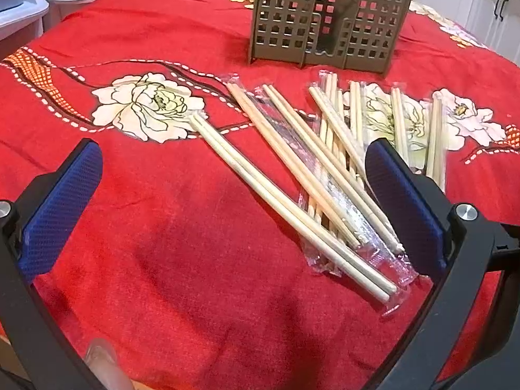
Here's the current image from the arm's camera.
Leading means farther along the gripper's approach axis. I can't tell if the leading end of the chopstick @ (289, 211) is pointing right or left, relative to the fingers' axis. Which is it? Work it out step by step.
Ends: left (191, 115); right (391, 297)
Axis, right to left (right, down, forward): [-0.63, -0.64, 0.43]
Fingers: [-0.09, -0.64, 0.76]
Result: left
